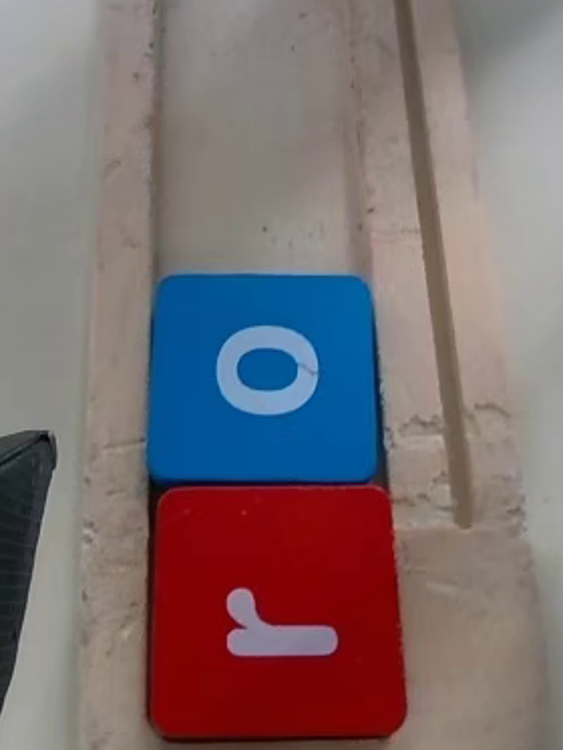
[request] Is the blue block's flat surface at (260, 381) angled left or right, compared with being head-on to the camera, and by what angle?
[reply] 2° left
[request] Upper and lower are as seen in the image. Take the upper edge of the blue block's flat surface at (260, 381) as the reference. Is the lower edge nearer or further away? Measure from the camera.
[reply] nearer
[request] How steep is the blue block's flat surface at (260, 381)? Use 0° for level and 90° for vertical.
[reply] 2°
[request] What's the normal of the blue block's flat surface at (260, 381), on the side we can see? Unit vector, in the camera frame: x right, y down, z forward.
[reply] (-0.01, -0.42, -0.91)
